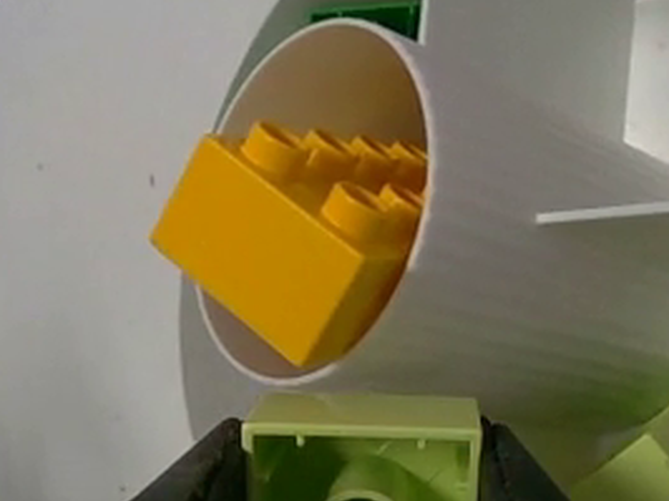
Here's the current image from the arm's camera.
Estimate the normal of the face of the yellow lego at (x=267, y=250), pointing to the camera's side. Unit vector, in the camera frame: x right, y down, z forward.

[-0.46, 0.00, -0.89]

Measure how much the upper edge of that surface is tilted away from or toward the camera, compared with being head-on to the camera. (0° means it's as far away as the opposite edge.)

0°.

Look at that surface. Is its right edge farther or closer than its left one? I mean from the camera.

Closer.

